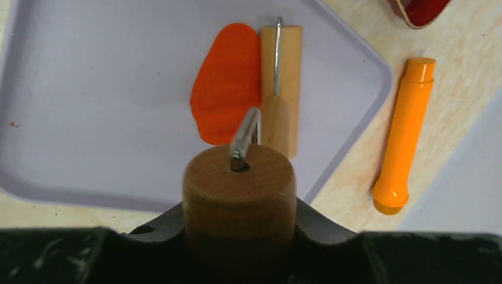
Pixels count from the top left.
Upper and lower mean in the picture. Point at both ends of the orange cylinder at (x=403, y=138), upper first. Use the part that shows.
(x=422, y=57) and (x=385, y=214)
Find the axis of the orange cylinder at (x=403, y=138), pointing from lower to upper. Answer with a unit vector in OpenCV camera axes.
x=-0.13, y=-0.83, z=-0.54
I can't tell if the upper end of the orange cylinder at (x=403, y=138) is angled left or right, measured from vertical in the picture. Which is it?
right
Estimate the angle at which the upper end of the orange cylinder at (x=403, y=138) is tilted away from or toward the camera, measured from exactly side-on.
toward by 34 degrees
